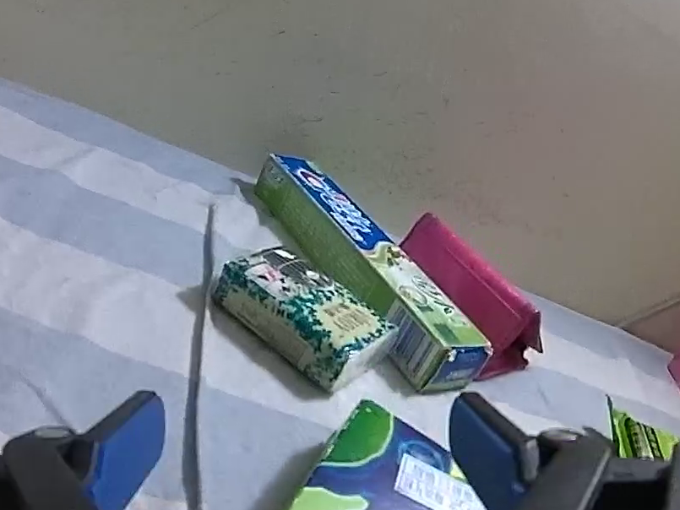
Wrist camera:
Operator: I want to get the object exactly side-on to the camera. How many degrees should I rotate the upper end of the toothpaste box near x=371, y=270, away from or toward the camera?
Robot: Turn it toward the camera by 39 degrees
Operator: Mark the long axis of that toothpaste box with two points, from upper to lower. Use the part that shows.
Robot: x=266, y=158 and x=475, y=383
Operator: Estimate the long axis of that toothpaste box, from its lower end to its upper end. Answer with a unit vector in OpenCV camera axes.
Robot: (-0.52, -0.58, 0.63)
